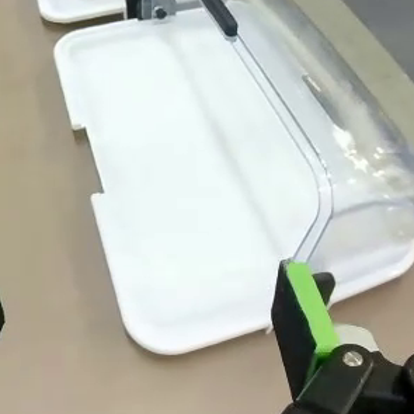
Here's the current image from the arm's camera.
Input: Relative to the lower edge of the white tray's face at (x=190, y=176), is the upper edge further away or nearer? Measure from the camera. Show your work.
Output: Normal (right, down, forward): x=0.08, y=-0.55, z=-0.83
Result: further away
